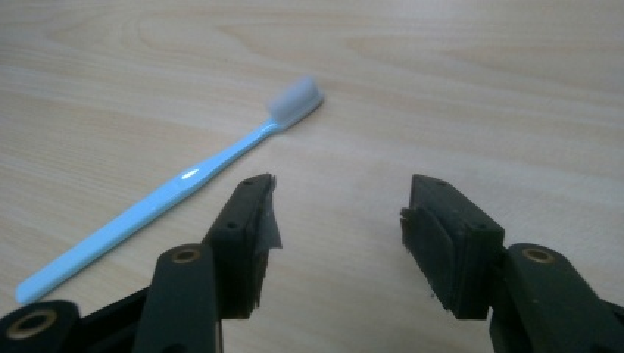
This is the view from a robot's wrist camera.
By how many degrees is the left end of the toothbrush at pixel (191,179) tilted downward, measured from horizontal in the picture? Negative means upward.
35

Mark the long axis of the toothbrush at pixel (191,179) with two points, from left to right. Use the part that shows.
(15,300) and (320,90)

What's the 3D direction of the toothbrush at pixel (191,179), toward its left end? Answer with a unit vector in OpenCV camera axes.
x=-0.82, y=0.57, z=0.00

